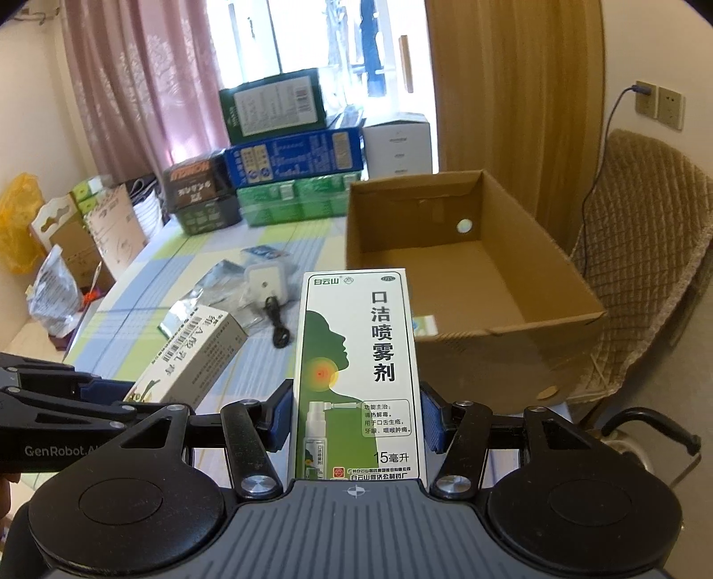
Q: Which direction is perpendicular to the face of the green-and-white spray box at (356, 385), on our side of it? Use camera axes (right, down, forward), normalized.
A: [-0.06, -0.61, -0.79]
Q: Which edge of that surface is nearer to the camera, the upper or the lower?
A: the lower edge
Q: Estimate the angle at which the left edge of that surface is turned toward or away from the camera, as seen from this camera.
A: 4 degrees away from the camera
